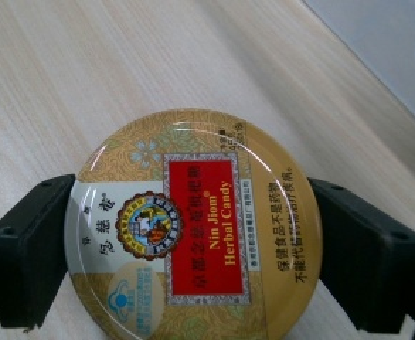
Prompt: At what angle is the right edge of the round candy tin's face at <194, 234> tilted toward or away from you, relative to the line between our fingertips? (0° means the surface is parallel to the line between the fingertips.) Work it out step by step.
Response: Normal (right, down, forward): [0.14, -0.22, -0.97]
Line between the fingertips: [0.98, 0.01, 0.17]
Result: 2 degrees toward

